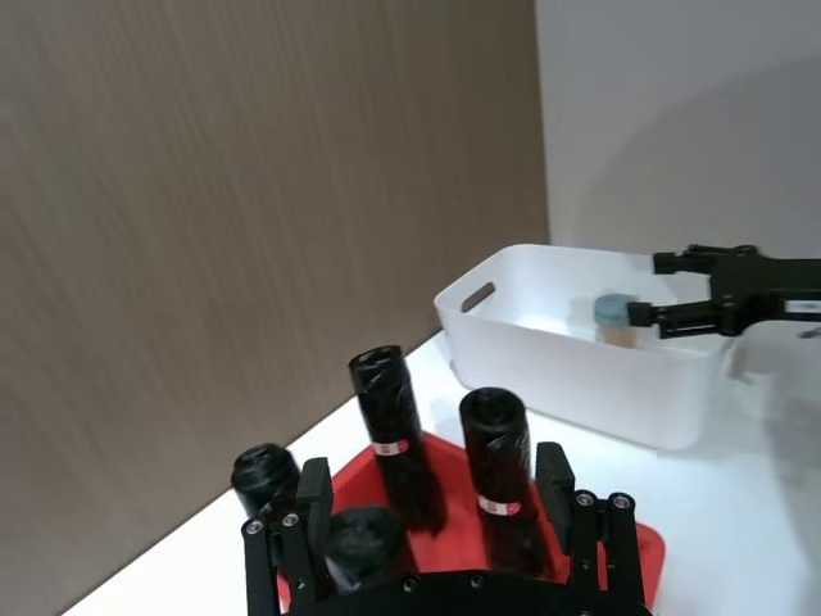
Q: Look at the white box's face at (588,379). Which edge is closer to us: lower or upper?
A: the upper edge
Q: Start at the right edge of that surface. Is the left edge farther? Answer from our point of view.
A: yes
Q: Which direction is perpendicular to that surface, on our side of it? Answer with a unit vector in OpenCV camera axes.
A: [-0.62, 0.54, -0.57]
